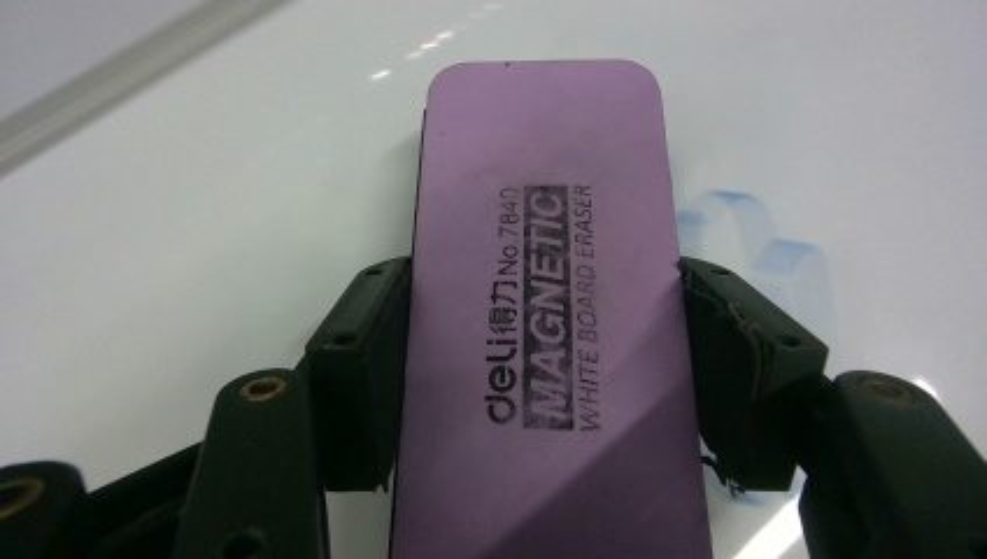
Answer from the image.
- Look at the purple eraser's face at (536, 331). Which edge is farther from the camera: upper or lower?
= the upper edge
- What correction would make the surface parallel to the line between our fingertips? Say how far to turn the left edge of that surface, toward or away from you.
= turn it toward me by 3 degrees
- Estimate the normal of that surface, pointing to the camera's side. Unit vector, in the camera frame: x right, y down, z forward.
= x=-0.05, y=-0.30, z=-0.95
